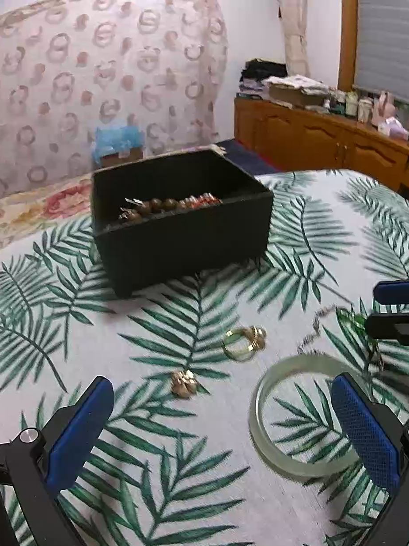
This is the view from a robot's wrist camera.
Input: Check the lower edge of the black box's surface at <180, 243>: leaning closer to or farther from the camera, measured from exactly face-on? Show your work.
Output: Normal (right, down, forward): [0.36, 0.63, -0.69]
Result: Farther
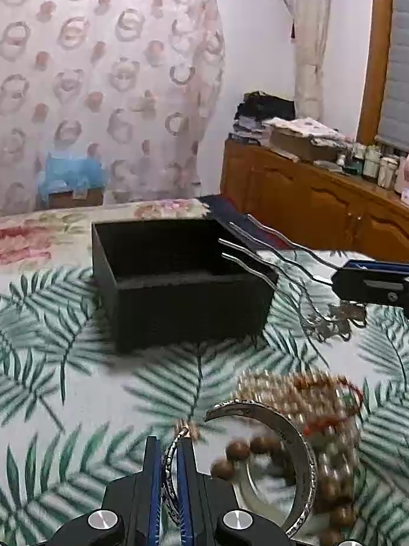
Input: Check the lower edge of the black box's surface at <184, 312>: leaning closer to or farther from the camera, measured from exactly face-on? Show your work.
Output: Normal (right, down, forward): [0.37, 0.49, -0.79]
Result: Farther
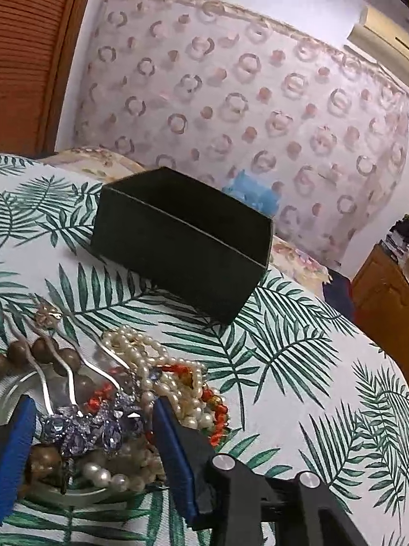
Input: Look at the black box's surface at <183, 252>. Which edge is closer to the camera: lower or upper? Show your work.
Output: Normal (right, down, forward): [-0.26, 0.42, -0.87]
Result: Upper
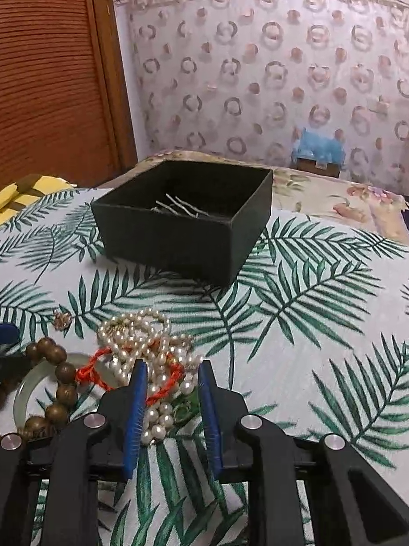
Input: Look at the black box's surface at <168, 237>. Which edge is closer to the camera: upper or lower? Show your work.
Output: Normal (right, down, forward): [-0.43, 0.60, -0.68]
Result: Upper
